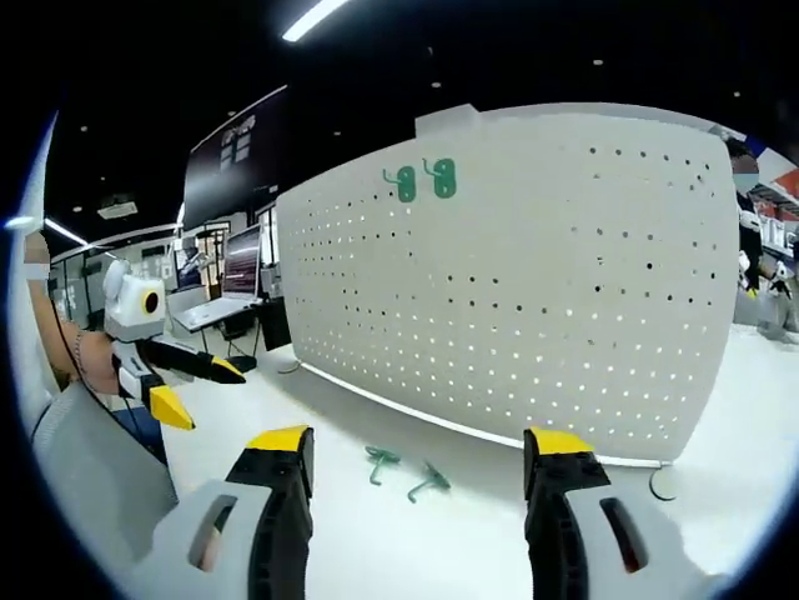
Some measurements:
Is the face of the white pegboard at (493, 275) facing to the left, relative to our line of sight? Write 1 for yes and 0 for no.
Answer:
1
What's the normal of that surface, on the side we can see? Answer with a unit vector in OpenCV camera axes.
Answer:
x=-0.61, y=0.21, z=-0.76
